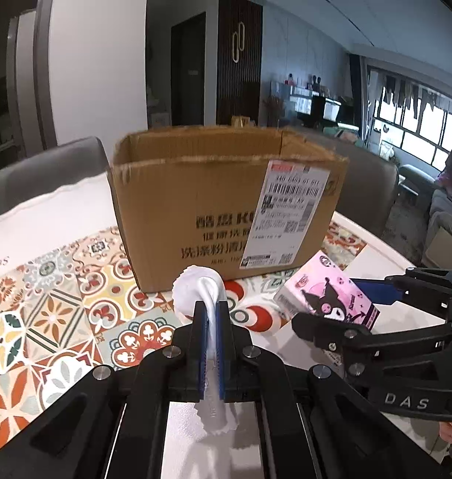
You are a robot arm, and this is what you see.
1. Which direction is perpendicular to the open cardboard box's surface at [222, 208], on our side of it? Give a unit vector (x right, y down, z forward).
x=0.29, y=0.61, z=-0.74
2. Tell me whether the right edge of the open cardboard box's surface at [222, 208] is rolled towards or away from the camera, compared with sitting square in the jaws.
Away
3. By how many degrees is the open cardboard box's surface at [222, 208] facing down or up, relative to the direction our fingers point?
Down by 26 deg
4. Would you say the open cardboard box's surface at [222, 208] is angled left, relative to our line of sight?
No
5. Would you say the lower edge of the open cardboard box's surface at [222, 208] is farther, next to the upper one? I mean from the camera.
Yes
